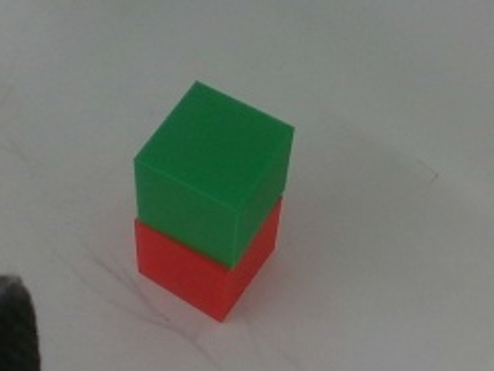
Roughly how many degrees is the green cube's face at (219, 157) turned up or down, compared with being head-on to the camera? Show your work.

Normal (right, down, forward): [0.08, -0.53, -0.84]
Result: Up by 34 degrees

